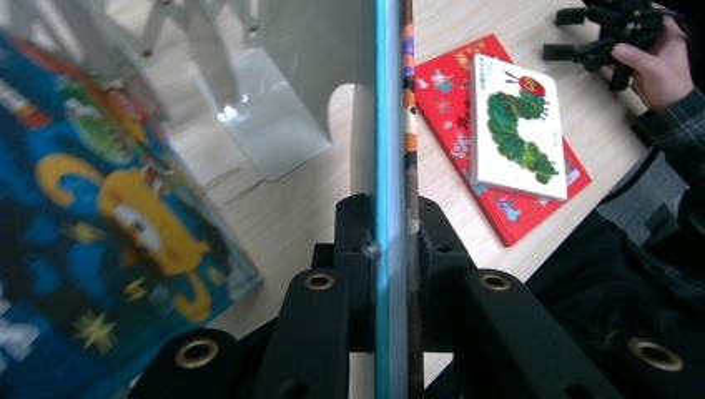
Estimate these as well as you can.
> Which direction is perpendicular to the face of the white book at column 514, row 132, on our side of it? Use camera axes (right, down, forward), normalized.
(0.29, -0.28, -0.91)
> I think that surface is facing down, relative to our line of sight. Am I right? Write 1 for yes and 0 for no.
0
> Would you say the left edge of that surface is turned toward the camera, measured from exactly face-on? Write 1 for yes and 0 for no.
1
